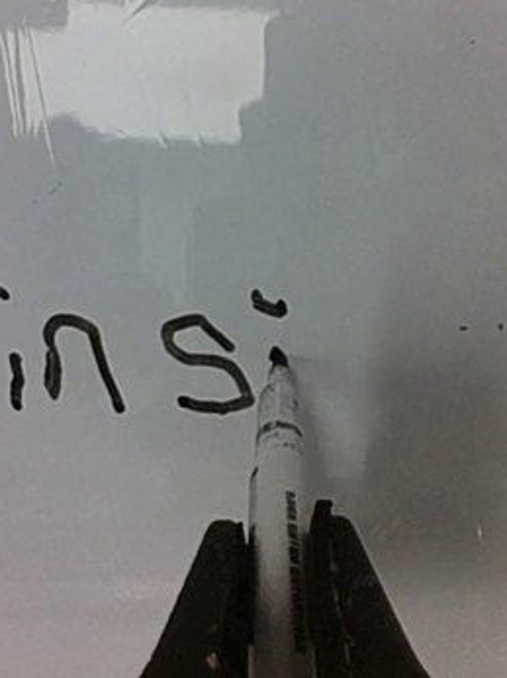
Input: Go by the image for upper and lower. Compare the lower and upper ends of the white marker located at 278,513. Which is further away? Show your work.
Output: Ends: lower 277,677; upper 278,349
Axis, upper to lower (right, down, forward): (-0.04, 0.32, -0.95)
Result: the upper end
